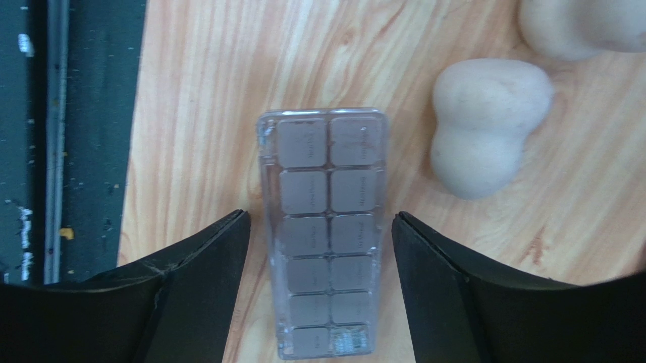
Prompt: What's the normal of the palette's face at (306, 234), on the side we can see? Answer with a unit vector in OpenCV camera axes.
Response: x=0.07, y=0.37, z=-0.93

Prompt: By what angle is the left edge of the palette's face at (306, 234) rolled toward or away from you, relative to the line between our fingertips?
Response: 4° toward.

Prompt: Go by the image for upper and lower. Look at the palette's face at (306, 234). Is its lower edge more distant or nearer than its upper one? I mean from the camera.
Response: More distant.

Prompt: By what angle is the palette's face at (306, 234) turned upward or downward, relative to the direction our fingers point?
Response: 29° up.

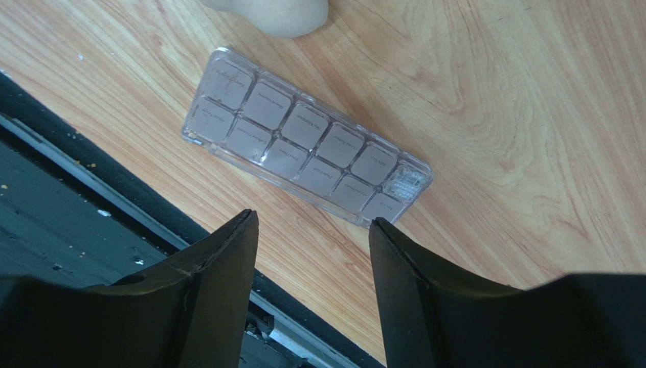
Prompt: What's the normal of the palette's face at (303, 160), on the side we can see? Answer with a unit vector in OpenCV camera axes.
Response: x=0.00, y=0.53, z=-0.85

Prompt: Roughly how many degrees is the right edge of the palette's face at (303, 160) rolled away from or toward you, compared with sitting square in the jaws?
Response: 1° toward.

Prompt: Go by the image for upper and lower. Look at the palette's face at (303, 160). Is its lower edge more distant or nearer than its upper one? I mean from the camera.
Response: More distant.

